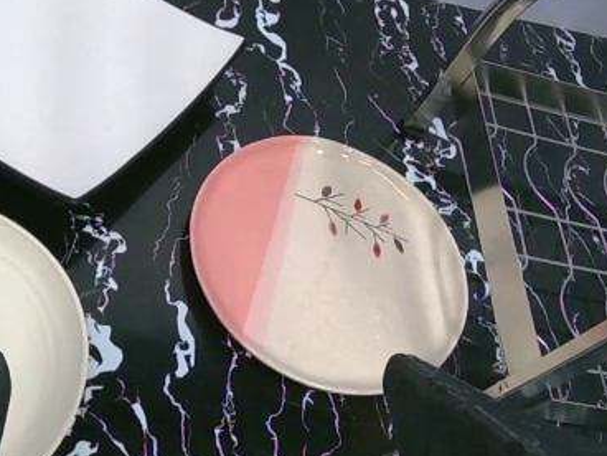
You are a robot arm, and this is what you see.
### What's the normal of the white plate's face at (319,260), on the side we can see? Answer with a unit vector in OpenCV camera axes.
(0.37, -0.53, -0.76)

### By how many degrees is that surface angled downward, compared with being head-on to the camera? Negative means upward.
-32

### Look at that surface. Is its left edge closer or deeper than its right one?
closer

